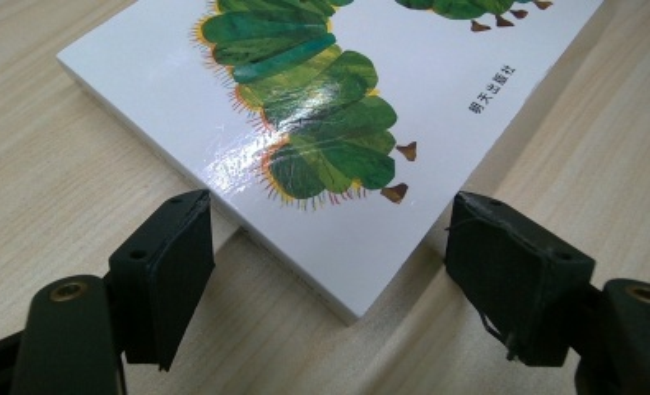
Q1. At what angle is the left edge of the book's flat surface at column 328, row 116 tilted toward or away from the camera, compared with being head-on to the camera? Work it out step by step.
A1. Normal (right, down, forward): (0.10, -0.40, -0.91)
Result: 8° toward the camera

